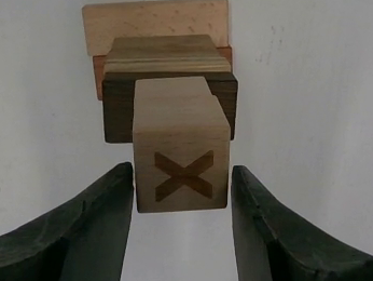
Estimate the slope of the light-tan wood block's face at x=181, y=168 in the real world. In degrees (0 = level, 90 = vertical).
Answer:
4 degrees
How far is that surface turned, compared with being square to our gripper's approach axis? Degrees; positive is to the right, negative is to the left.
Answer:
7
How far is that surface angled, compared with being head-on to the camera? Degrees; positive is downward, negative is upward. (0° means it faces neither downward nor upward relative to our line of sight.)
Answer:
25
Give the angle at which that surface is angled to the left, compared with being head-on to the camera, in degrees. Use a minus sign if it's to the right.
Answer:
-4
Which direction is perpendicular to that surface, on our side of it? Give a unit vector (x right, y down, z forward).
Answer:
(0.07, 0.36, -0.93)
